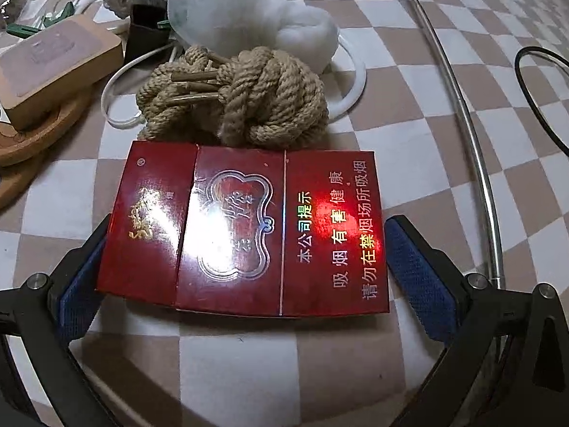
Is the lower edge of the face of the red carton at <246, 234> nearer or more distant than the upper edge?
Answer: Nearer.
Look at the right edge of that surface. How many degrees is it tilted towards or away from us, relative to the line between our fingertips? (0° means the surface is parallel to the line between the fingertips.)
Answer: 0 degrees.
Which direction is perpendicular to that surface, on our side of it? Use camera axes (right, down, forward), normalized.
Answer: (0.09, -0.30, -0.95)
